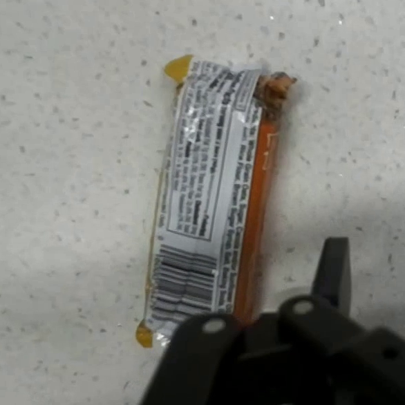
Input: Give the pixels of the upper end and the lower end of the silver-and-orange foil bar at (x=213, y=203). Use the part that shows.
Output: (x=235, y=62) and (x=190, y=349)
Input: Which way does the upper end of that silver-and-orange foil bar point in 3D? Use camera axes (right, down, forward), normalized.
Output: (0.13, -0.94, -0.30)
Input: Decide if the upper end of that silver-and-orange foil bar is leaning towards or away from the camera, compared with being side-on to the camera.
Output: Towards the camera
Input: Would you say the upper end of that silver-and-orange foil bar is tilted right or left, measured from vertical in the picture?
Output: Right
